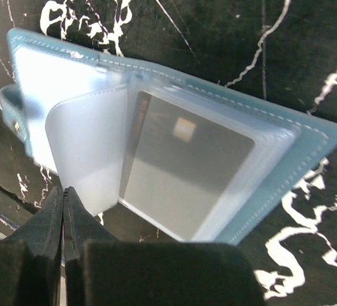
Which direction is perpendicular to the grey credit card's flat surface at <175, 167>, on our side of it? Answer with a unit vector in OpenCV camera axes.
[-0.39, 0.55, -0.74]

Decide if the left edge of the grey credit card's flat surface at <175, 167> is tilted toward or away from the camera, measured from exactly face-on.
Away from the camera

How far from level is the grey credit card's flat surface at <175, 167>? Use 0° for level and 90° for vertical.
3 deg

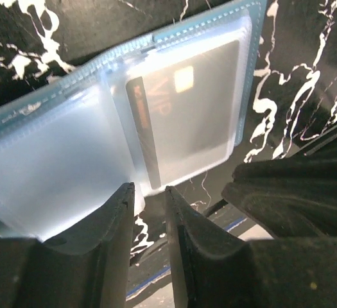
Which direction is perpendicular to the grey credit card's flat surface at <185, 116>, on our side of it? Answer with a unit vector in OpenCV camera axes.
[0.47, 0.66, -0.58]

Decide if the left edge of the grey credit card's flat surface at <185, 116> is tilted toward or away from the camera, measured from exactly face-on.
Toward the camera

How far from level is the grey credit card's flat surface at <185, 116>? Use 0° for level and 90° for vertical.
3 deg

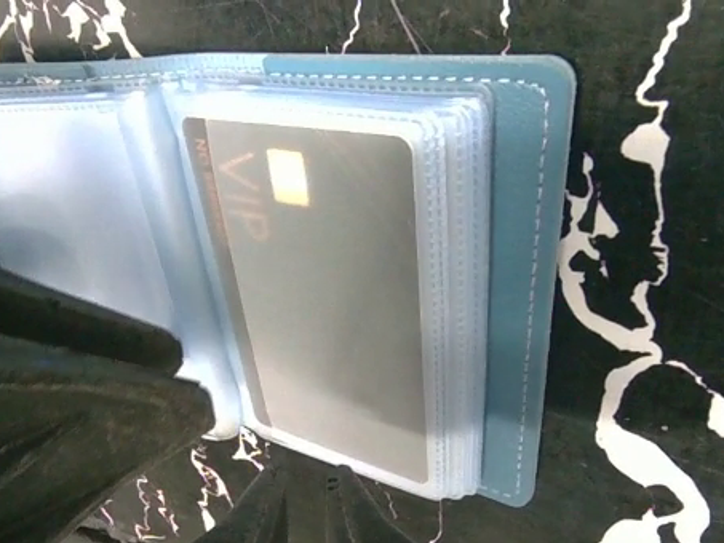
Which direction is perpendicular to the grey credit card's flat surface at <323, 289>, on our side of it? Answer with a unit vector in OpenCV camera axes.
[-0.47, 0.47, -0.75]

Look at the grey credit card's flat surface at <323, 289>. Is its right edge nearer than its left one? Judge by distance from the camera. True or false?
True

